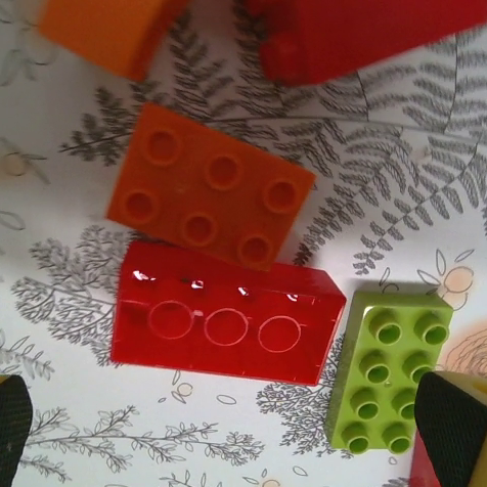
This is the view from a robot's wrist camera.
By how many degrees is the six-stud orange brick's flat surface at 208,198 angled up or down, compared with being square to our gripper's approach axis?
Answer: 7 degrees up.
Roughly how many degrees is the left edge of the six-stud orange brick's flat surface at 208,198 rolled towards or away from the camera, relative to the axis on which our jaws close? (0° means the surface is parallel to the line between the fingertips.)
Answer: 4 degrees towards.
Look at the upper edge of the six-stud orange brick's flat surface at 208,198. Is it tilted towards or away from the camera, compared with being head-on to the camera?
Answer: Towards.
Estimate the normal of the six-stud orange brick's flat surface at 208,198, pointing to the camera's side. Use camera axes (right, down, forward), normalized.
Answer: (0.13, 0.32, -0.94)
